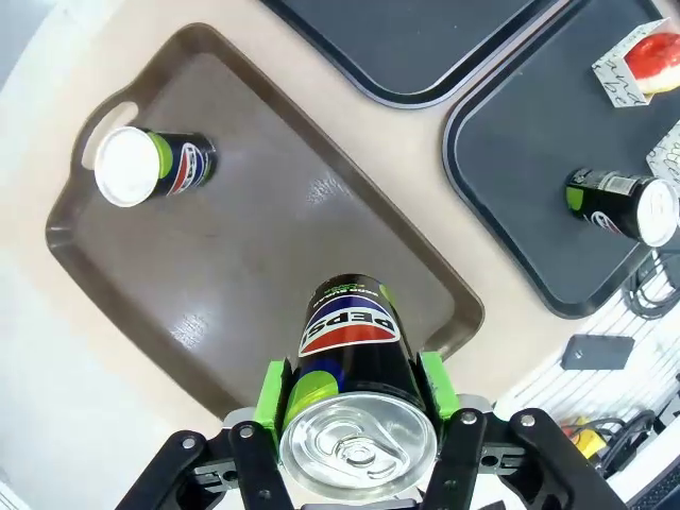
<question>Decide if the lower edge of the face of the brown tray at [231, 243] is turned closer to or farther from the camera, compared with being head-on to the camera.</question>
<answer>Farther.</answer>
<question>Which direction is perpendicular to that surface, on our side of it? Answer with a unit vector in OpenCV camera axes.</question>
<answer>x=-0.03, y=0.28, z=-0.96</answer>
